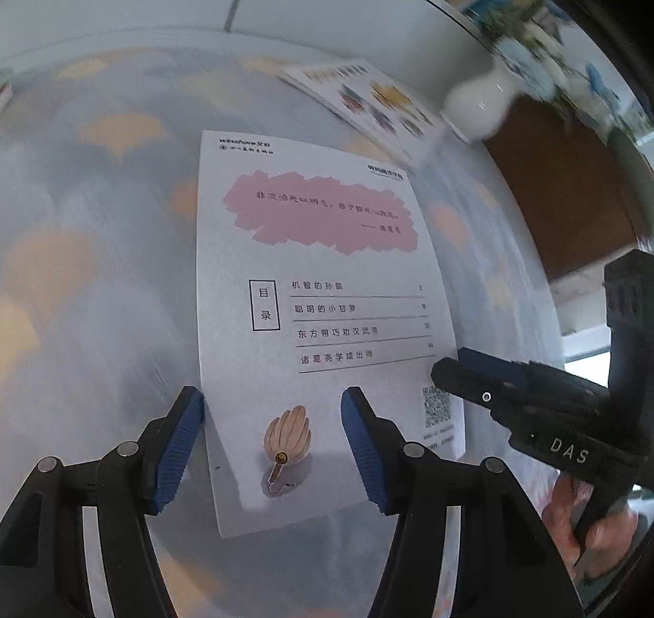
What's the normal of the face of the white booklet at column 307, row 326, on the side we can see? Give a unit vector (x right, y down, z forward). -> [0.47, -0.29, -0.83]
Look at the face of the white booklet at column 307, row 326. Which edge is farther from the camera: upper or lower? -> The upper edge
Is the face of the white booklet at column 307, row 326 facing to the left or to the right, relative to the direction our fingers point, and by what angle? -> To the right by 20°
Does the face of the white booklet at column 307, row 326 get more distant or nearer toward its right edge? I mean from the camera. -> More distant
